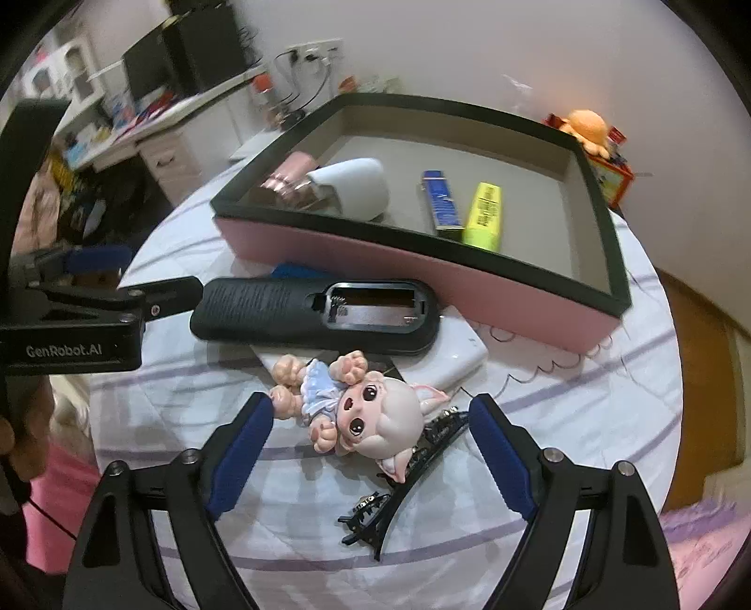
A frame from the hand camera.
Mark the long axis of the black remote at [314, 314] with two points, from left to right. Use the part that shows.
[190, 308] and [440, 322]
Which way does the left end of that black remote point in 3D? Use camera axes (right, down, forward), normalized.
x=-0.99, y=-0.05, z=0.09
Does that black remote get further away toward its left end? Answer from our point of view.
Yes.
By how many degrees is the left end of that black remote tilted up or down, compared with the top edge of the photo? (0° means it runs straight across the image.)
Up by 3 degrees.
